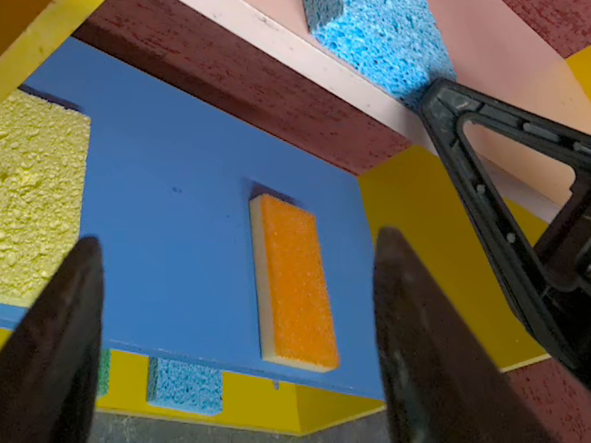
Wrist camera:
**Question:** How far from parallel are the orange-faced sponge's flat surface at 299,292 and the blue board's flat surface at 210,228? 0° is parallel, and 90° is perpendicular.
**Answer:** 2°

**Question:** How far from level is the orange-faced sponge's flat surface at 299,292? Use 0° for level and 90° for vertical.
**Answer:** 2°

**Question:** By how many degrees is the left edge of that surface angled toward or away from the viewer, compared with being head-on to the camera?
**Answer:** toward by 48°

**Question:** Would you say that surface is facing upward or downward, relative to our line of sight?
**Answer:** up

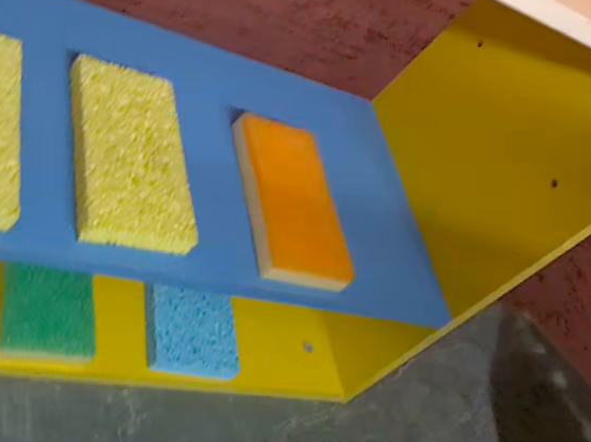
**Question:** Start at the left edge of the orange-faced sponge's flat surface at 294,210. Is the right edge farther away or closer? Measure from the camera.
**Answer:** farther away

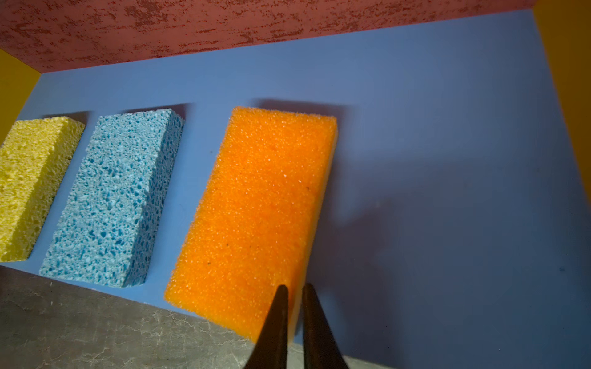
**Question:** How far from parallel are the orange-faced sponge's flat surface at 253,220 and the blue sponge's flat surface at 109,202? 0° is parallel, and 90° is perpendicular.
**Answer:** 2°

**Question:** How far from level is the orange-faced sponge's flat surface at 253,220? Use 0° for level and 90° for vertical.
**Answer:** 1°

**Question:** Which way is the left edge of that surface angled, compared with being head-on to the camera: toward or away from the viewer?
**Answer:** away

